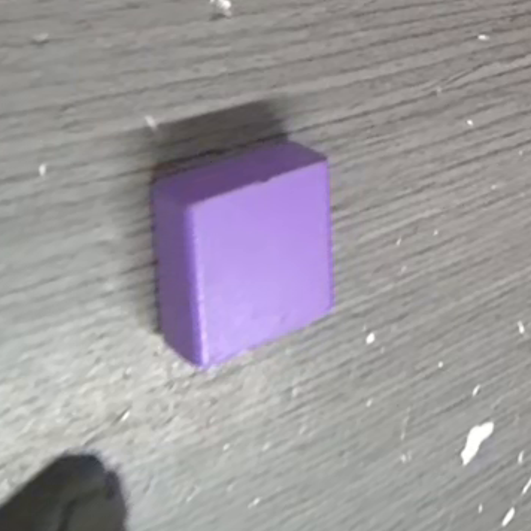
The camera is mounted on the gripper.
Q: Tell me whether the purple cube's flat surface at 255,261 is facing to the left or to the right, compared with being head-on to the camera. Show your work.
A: Normal (right, down, forward): (0.52, 0.31, -0.80)
Result: to the right
